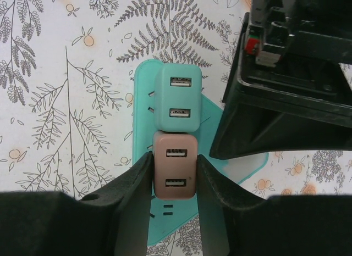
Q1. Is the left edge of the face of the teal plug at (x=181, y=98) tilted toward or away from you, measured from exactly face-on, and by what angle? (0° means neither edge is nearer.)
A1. Toward by 7 degrees.

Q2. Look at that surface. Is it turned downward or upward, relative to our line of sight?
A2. Up.

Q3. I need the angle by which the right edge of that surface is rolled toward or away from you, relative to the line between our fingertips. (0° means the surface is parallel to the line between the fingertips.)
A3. Away by 6 degrees.

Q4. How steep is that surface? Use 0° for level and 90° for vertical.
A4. 17 degrees.

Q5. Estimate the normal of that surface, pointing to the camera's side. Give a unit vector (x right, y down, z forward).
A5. [0.09, -0.07, -0.99]

